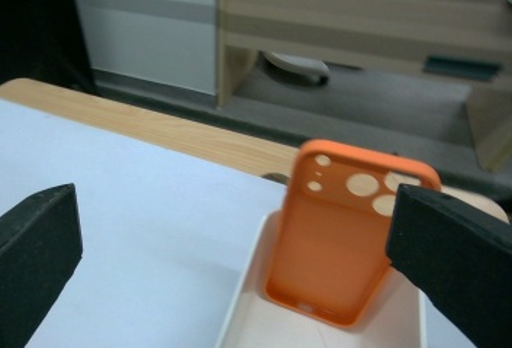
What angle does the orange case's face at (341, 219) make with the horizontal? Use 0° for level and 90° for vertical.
87 deg.
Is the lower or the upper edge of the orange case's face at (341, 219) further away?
The lower edge.
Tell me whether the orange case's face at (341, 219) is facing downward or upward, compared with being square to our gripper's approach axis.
Downward.
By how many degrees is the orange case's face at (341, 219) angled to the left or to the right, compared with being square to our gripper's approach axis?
22 deg to the left.
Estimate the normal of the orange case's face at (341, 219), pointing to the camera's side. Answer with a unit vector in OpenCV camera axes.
(-0.22, 0.62, -0.76)
